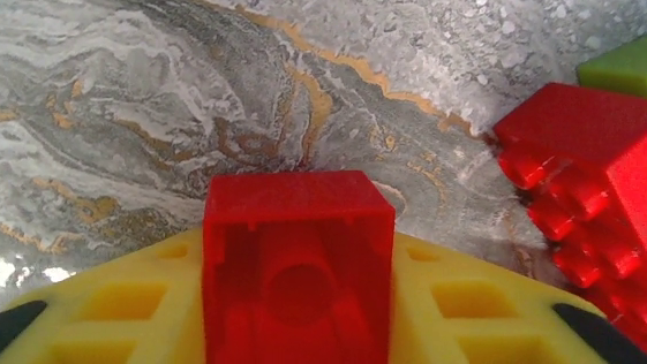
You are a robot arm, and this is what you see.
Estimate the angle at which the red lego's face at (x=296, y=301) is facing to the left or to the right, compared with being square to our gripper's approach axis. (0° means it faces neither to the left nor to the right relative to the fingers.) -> to the right by 7 degrees
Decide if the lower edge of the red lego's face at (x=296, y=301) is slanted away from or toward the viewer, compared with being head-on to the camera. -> away from the viewer
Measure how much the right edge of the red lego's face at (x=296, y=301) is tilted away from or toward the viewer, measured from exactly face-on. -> away from the viewer by 7 degrees
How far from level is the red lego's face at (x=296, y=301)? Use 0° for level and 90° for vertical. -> 10 degrees
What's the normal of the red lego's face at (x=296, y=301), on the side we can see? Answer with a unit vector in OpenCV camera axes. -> [0.17, 0.21, -0.96]
